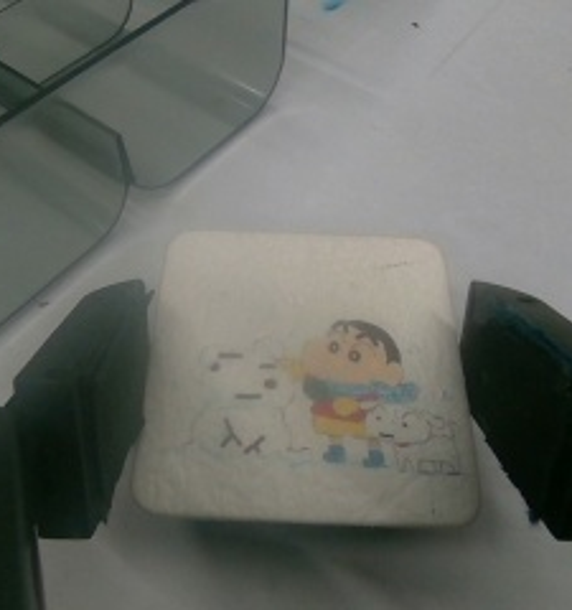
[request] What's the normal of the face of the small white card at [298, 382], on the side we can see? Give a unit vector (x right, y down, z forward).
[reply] [0.02, -0.47, -0.88]
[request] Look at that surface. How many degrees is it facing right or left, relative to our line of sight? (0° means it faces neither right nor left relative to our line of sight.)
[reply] 3° right
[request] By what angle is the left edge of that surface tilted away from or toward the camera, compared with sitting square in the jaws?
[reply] 1° away
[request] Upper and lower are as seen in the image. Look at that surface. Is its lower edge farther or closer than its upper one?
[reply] closer
